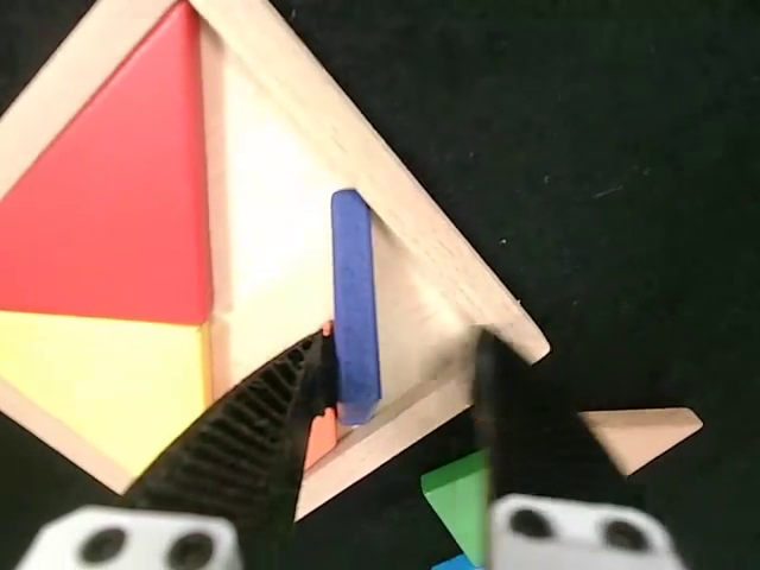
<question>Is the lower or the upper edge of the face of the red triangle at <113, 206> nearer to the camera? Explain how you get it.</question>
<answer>Normal (right, down, forward): x=-0.01, y=0.41, z=-0.91
Result: Upper</answer>
